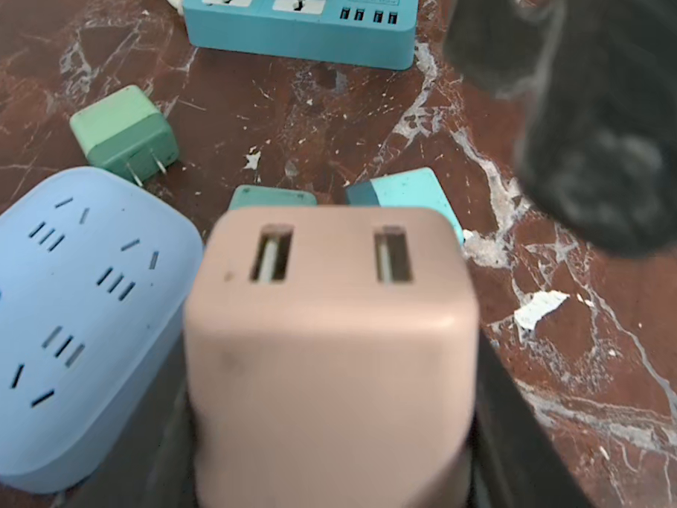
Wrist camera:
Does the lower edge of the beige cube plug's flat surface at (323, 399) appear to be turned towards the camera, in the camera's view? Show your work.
Normal (right, down, forward): (-0.02, 0.49, -0.87)
Result: No
